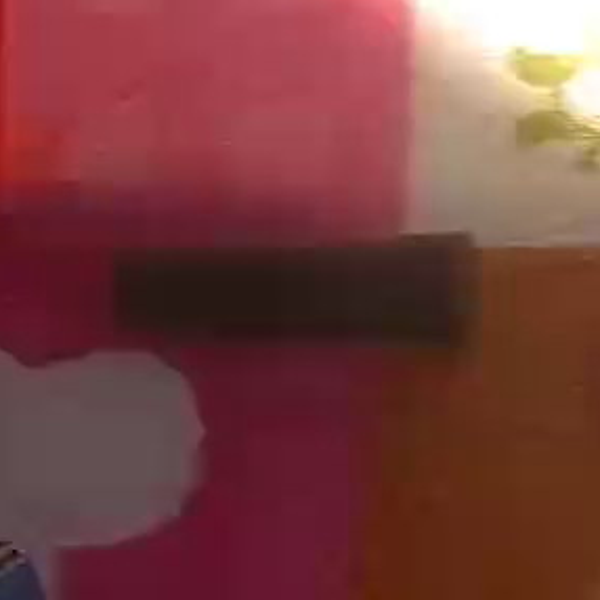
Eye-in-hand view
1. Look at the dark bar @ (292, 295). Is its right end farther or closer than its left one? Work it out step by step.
Ends: right (479, 294); left (106, 294)
Axis, left to right (right, down, forward): x=0.97, y=0.00, z=-0.26
Result: closer
